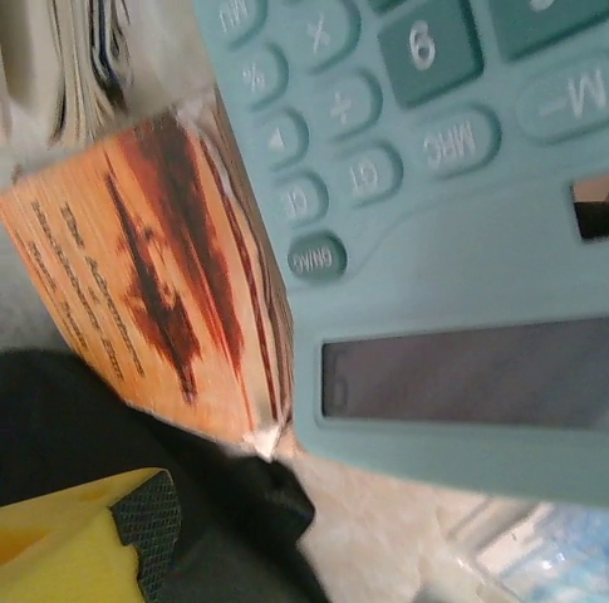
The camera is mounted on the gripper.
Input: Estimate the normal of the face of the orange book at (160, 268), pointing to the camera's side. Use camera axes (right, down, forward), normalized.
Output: [-0.70, 0.36, -0.62]
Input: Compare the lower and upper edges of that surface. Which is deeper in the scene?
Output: lower
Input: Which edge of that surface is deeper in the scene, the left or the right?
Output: left
